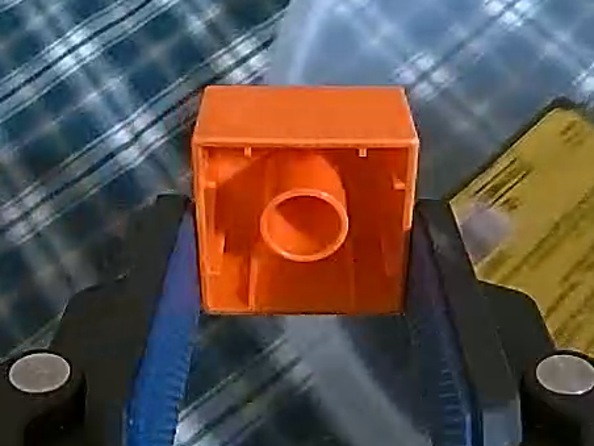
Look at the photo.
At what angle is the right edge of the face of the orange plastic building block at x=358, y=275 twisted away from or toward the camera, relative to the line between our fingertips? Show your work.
Normal (right, down, forward): [0.01, 0.39, -0.92]
Line between the fingertips: [1.00, 0.00, 0.01]
Result: 0 degrees

